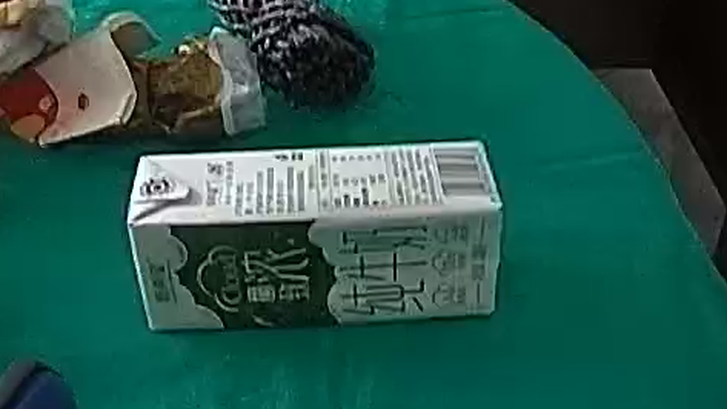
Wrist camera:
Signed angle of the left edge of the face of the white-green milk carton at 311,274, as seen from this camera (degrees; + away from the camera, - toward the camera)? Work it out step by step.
Normal (right, down, forward): [0.08, 0.57, -0.82]
Result: -3
